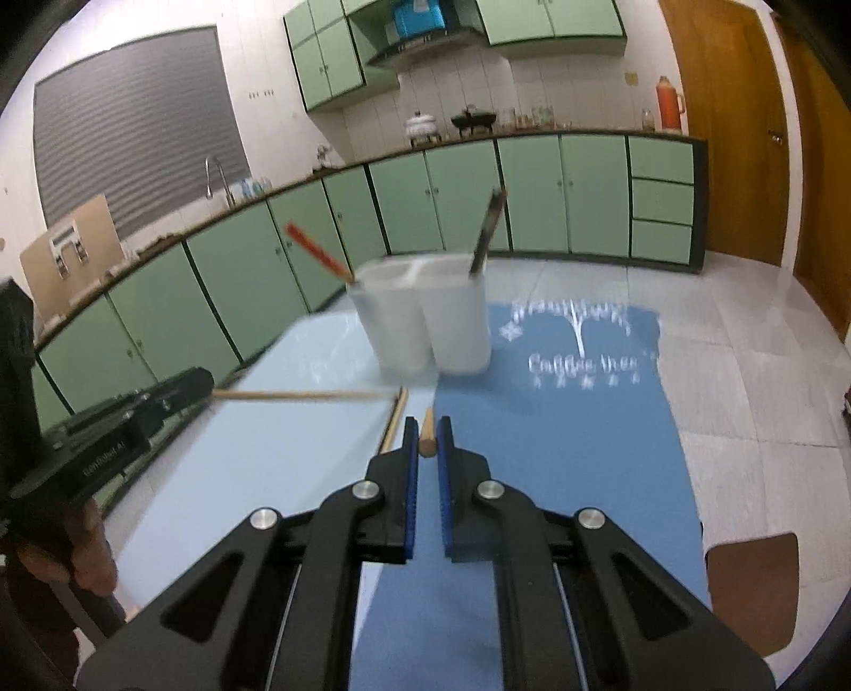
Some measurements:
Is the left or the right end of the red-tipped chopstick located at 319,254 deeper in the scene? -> Right.
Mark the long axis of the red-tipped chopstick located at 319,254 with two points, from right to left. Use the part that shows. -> 353,283 and 286,225
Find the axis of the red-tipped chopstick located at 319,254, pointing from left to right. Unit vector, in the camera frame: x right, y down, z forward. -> (0.60, 0.51, 0.62)
